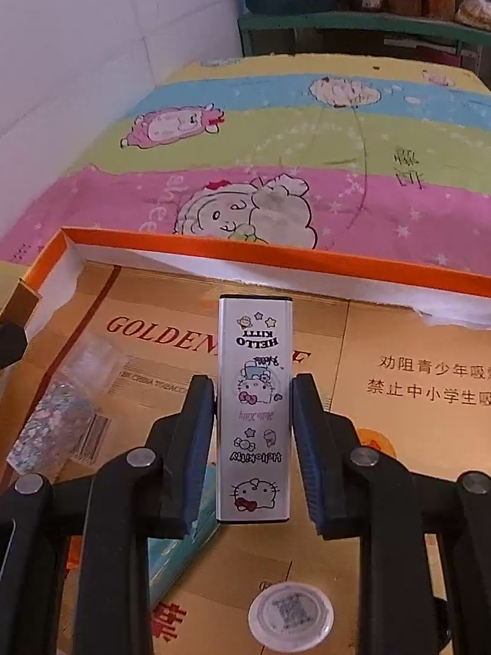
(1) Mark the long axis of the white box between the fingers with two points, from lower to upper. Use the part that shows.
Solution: (253, 523) and (253, 295)
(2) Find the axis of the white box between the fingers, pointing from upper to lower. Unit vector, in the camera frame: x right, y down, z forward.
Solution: (-0.01, 0.98, -0.21)
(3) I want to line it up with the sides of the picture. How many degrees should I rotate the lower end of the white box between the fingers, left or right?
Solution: 0°.
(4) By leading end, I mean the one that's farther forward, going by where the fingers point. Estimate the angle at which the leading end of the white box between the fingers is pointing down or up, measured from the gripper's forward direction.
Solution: 57° up.
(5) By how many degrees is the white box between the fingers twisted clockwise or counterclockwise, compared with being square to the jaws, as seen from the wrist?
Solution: 0°.
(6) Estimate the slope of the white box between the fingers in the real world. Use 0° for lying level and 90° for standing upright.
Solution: 23°.
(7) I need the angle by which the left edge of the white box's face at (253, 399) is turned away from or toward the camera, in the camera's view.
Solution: 4° toward the camera.
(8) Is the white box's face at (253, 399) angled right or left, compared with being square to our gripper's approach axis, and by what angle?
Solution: 5° right.
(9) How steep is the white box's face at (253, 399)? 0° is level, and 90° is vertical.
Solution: 25°.
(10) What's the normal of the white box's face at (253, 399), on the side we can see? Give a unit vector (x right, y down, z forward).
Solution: (0.06, -0.21, -0.98)
